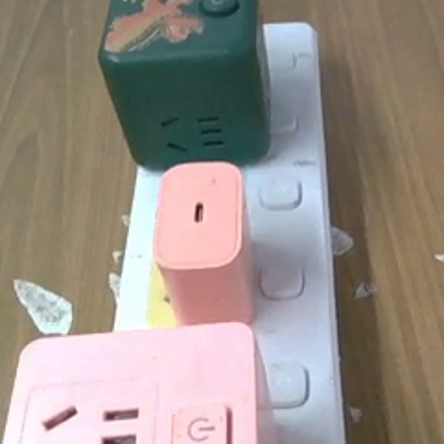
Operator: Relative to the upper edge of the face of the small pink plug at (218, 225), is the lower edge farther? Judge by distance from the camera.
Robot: No
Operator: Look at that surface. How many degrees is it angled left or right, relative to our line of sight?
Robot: 10° left
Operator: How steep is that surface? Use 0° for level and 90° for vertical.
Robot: 3°
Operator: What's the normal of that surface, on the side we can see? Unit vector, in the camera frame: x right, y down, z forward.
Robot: x=-0.14, y=-0.59, z=-0.80
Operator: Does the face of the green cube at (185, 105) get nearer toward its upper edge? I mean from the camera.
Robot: Yes
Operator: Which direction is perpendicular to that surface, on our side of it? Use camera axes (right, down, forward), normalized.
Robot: x=0.00, y=0.76, z=-0.65
